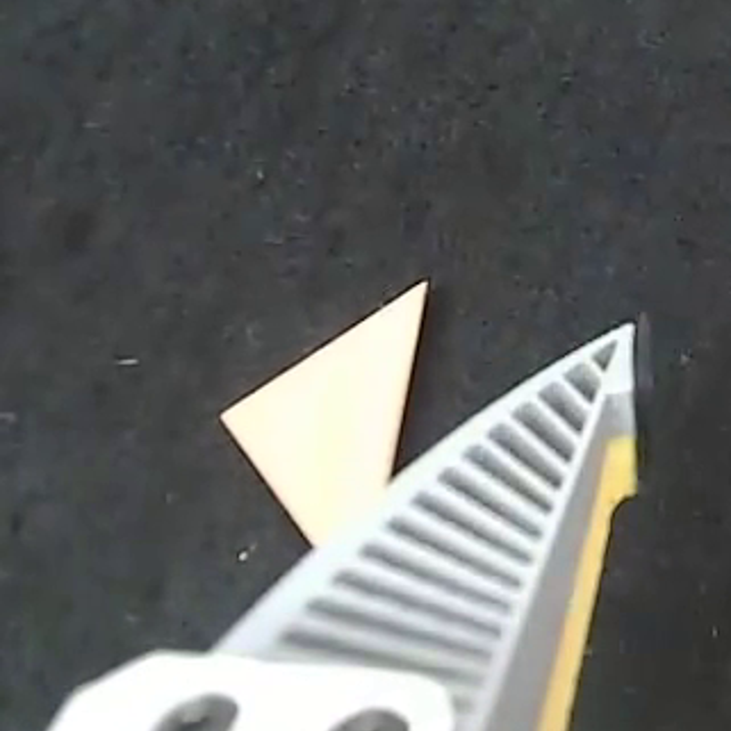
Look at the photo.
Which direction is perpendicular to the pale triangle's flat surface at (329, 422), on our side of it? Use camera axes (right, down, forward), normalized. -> [-0.03, -0.17, -0.98]
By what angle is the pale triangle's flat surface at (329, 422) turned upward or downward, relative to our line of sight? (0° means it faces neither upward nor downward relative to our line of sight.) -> up by 7°
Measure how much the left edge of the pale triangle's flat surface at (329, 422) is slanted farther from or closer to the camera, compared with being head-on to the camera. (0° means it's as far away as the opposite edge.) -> farther by 4°
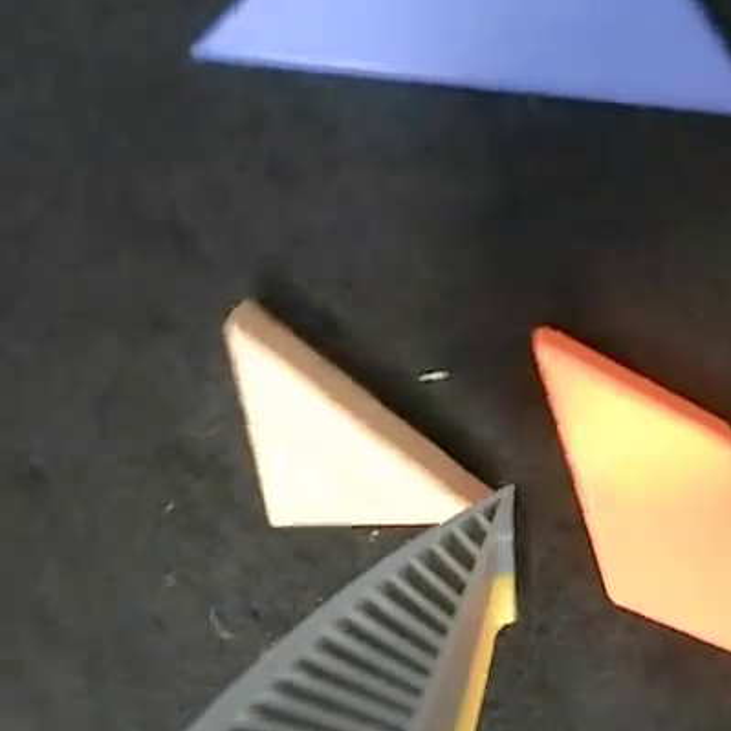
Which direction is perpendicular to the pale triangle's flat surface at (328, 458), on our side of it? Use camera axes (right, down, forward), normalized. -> [-0.18, 0.49, -0.85]
